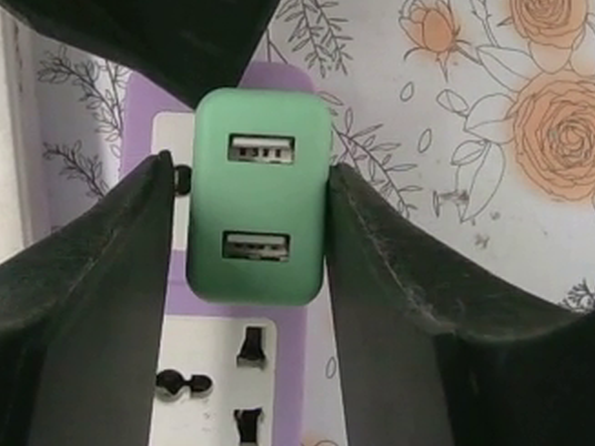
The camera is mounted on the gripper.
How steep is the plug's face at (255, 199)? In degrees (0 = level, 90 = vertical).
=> 9 degrees.
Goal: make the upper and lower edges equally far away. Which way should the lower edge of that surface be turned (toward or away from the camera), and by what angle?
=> Turn it 6 degrees toward the camera.
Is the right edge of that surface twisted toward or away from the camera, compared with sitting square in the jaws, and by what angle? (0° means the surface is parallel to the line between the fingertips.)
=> 2 degrees toward the camera.
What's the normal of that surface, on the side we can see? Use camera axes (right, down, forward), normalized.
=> (0.03, 0.14, -0.99)
